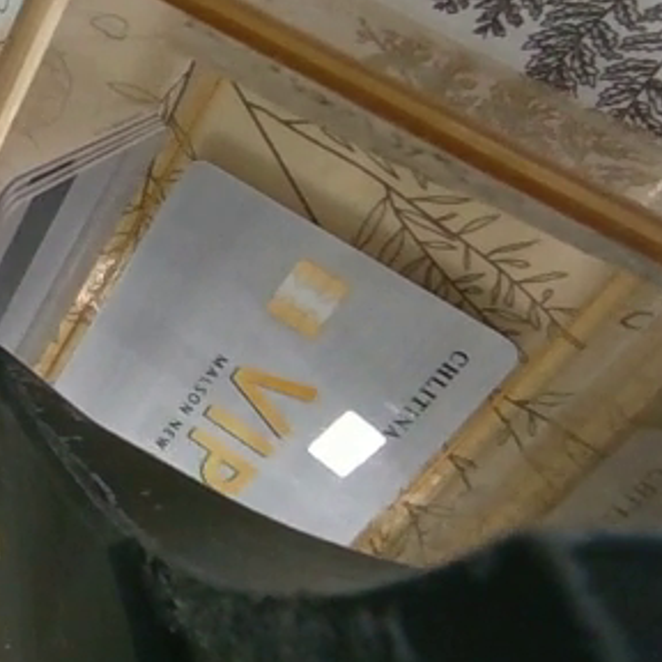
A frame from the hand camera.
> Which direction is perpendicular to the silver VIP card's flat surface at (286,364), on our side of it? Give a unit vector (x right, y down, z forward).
(-0.20, 0.31, -0.93)
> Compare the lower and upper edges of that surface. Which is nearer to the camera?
the upper edge
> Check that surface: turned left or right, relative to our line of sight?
left
